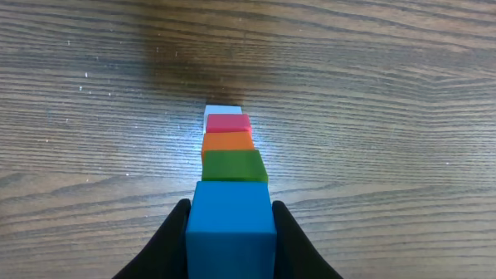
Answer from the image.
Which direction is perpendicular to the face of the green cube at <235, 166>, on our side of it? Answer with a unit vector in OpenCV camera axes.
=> x=0.04, y=-0.90, z=-0.44
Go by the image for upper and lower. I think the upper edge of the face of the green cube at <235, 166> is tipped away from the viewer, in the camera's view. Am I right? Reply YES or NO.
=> YES
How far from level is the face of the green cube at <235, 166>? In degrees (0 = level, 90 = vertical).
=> 84°
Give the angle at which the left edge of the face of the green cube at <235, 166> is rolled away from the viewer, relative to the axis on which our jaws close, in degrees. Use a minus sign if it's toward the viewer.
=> 1
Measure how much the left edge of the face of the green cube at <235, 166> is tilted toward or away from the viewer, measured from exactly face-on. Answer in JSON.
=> {"direction": "toward", "degrees": 2}
